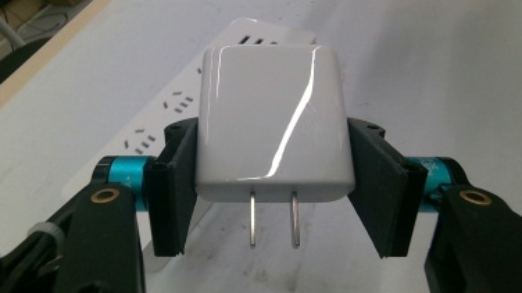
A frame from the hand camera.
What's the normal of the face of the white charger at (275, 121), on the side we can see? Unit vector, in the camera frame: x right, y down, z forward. x=0.02, y=-0.38, z=-0.92
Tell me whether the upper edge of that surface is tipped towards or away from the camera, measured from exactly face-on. Away.
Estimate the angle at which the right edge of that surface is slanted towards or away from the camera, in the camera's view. Away by 4 deg.
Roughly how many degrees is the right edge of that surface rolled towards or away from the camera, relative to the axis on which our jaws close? Towards by 2 deg.
